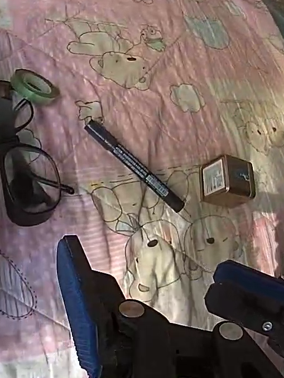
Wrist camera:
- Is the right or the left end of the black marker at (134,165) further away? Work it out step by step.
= Ends: right (181,209); left (85,121)
Axis, left to right (right, down, forward): (0.73, 0.65, 0.21)
Result: Right
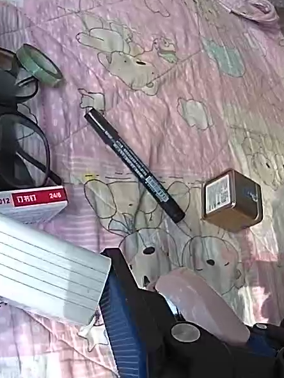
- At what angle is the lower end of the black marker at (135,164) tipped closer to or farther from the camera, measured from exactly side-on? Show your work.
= Ends: lower (181,220); upper (86,109)
Axis, upper to lower (right, down, forward): (0.65, 0.75, 0.14)
Result: Farther by 5°
